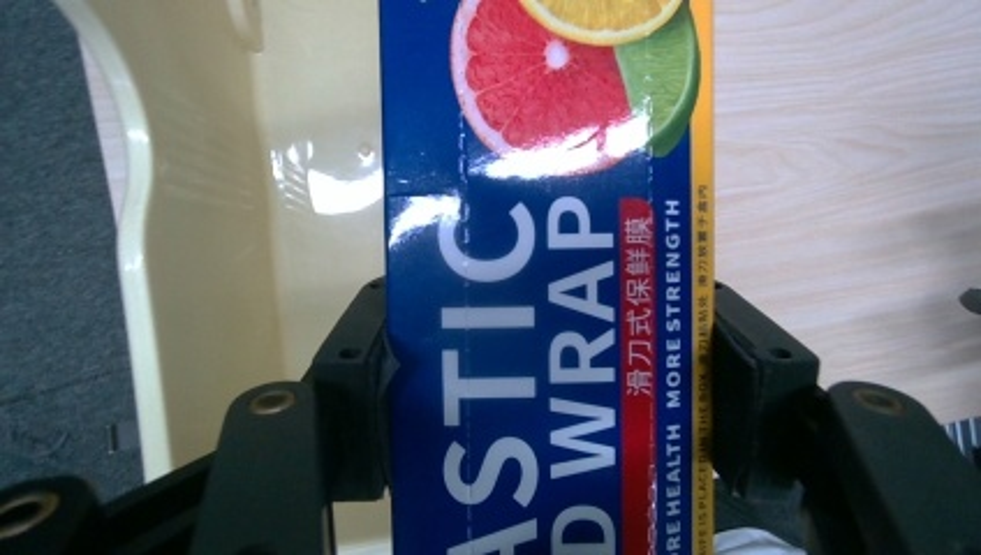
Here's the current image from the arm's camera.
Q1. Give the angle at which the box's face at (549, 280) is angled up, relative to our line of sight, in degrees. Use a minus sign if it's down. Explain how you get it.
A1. Normal (right, down, forward): (0.03, 0.01, -1.00)
Result: -1

